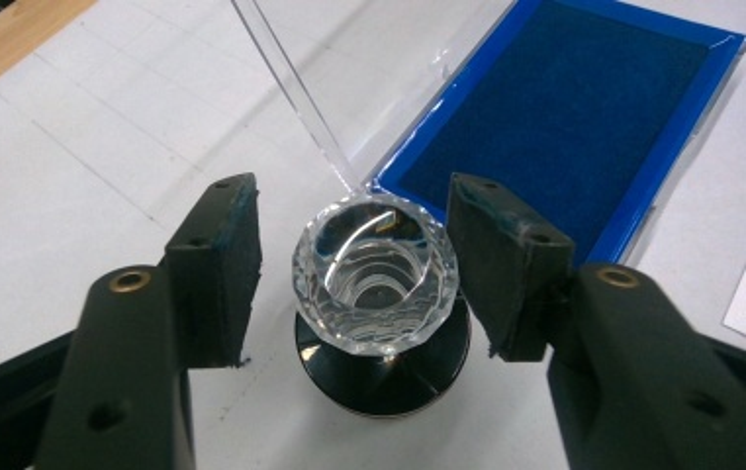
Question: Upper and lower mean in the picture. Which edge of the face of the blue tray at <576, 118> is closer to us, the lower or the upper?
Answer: lower

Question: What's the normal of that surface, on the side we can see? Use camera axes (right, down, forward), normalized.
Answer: [-0.05, -0.43, -0.90]

